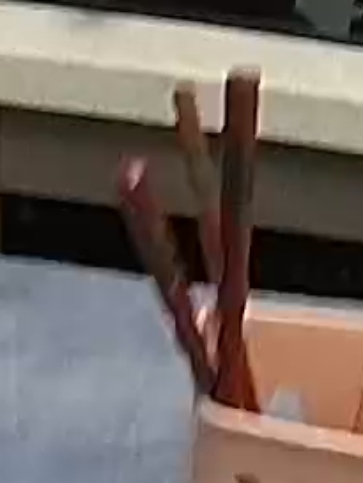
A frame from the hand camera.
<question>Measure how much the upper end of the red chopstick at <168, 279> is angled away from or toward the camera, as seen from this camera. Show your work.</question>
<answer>Ends: upper <125, 162>; lower <212, 396>
Axis, lower to upper (right, down, forward): [-0.23, -0.68, -0.70]
Result: 47° toward.</answer>
